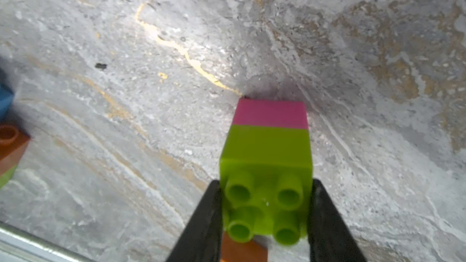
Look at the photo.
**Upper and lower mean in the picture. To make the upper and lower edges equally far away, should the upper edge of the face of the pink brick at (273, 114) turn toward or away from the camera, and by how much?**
Turn it toward the camera by 56°.

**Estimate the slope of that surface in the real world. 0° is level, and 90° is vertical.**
88°.

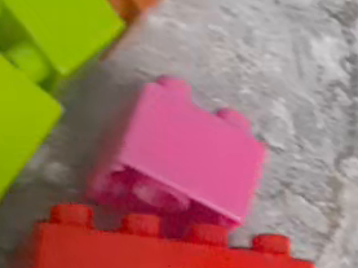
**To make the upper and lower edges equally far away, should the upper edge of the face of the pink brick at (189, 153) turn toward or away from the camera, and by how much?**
Turn it toward the camera by 16°.

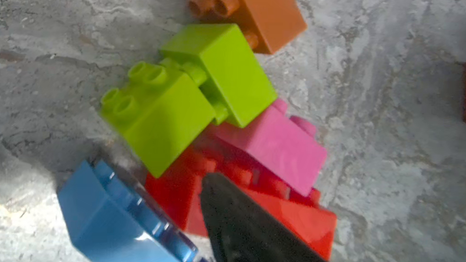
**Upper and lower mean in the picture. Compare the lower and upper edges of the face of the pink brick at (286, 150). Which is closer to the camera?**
The upper edge.

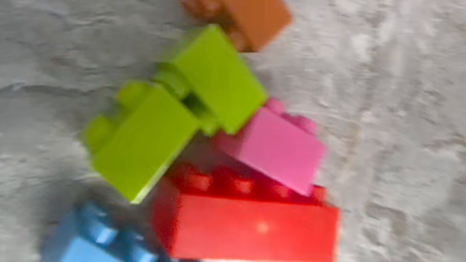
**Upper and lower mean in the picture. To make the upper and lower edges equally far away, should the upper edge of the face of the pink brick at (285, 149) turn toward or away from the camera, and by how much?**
Turn it away from the camera by 12°.

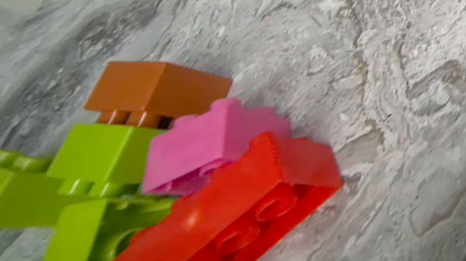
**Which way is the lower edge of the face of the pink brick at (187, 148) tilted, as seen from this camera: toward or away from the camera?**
Toward the camera.

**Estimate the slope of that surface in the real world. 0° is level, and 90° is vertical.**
1°.

